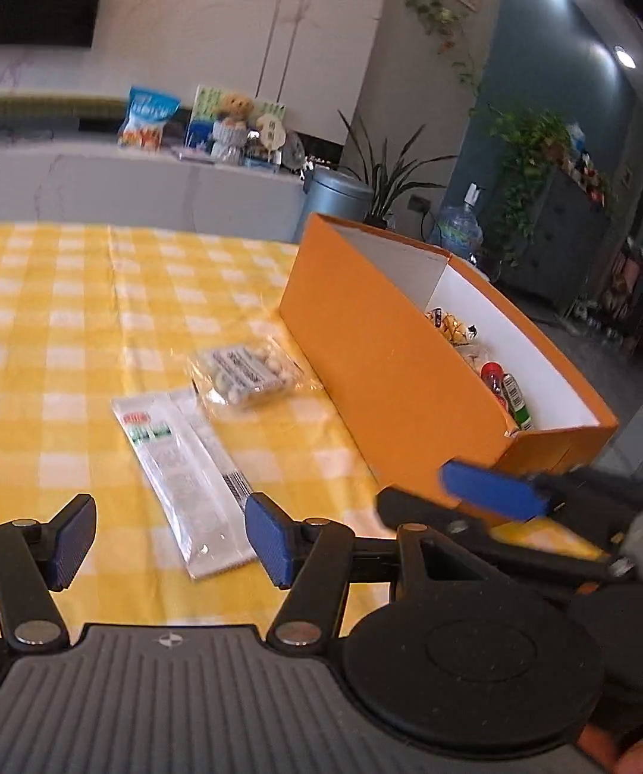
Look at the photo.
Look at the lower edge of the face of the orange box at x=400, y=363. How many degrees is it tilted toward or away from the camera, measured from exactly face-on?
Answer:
Toward by 5 degrees
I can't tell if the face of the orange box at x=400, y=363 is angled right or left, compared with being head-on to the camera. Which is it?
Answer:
Left
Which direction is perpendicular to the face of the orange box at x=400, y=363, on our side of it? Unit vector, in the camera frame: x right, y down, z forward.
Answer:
x=-0.84, y=-0.03, z=-0.55
